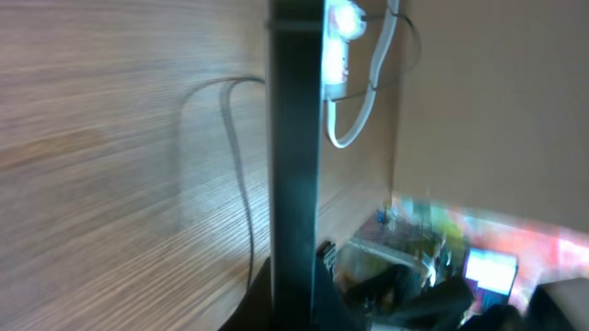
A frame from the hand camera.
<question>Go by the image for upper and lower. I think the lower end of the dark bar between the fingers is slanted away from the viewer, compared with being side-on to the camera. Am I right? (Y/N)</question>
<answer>Y</answer>
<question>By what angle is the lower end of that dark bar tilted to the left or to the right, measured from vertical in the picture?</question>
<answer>1° left</answer>
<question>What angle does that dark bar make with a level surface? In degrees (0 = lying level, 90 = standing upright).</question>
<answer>0°</answer>
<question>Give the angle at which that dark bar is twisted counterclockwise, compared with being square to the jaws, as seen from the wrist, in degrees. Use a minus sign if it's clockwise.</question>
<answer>0</answer>
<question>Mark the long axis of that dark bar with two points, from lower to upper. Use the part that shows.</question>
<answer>292,329 and 296,0</answer>
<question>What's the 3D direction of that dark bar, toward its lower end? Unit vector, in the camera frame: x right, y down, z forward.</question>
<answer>(-0.01, 0.95, 0.32)</answer>
